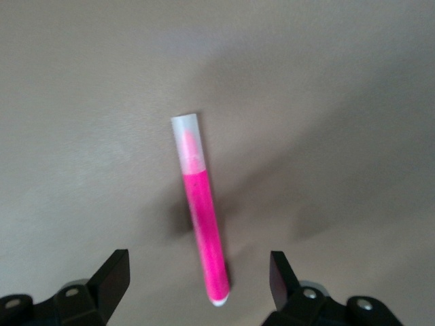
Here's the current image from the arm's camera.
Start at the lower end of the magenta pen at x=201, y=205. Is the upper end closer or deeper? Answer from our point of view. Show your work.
Ends: upper x=184, y=115; lower x=221, y=305
Axis, lower to upper (right, down, forward): (-0.17, -0.96, -0.22)
Result: closer
